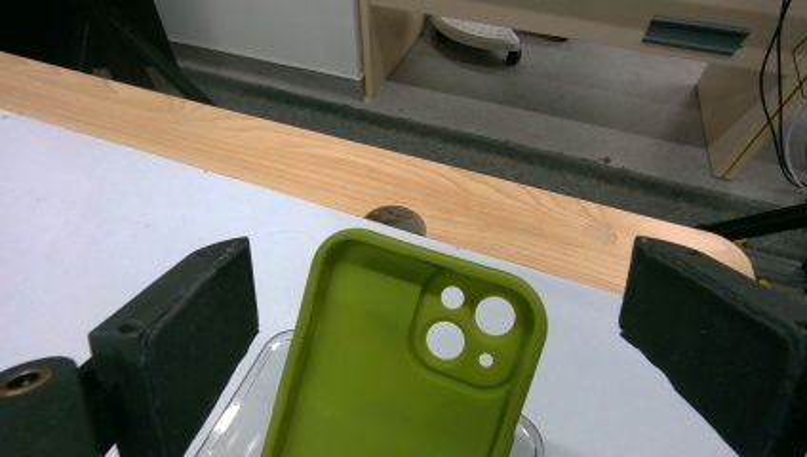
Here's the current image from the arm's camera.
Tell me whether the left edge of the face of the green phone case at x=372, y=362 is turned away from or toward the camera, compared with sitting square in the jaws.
Away.
